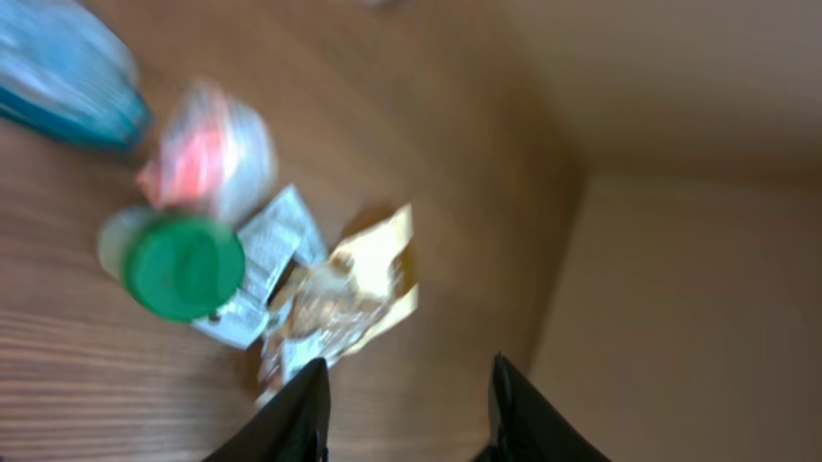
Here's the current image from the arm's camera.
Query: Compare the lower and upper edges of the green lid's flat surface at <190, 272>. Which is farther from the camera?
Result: the lower edge
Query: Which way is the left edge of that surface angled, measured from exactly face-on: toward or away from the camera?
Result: toward the camera
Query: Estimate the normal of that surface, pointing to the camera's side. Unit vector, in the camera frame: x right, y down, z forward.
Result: (0.75, 0.13, -0.65)
